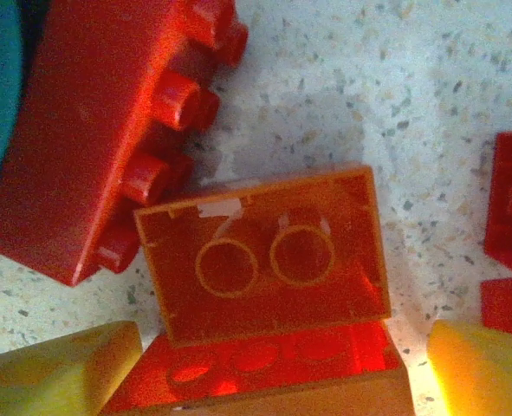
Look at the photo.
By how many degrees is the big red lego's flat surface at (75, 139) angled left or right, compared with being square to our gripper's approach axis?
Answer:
left by 2°
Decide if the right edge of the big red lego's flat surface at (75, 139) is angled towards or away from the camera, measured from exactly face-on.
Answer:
towards
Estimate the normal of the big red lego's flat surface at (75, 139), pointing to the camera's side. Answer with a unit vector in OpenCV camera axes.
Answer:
[-0.11, 0.20, -0.97]
